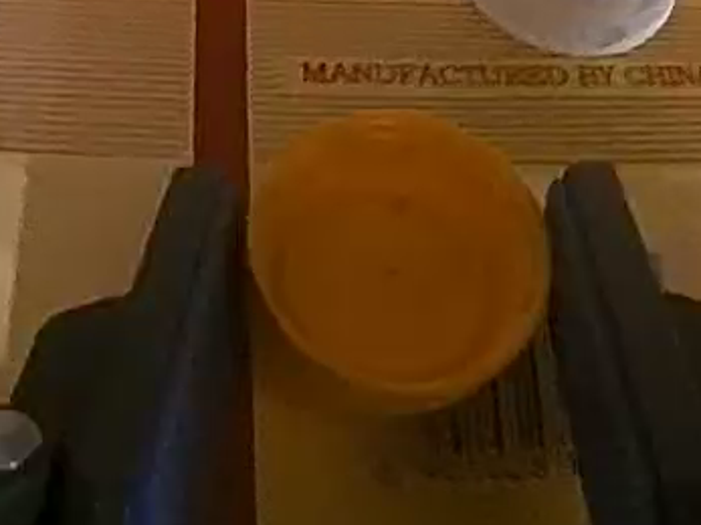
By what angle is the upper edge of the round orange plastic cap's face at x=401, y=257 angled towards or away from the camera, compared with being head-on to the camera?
Away from the camera by 12°
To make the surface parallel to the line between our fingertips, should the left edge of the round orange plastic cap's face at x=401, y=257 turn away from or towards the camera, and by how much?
Turn it away from the camera by 5°
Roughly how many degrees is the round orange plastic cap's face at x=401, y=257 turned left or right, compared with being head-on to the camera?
Right by 6°
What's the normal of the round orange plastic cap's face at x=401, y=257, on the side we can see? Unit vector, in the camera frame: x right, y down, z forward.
(0.06, -0.21, -0.98)
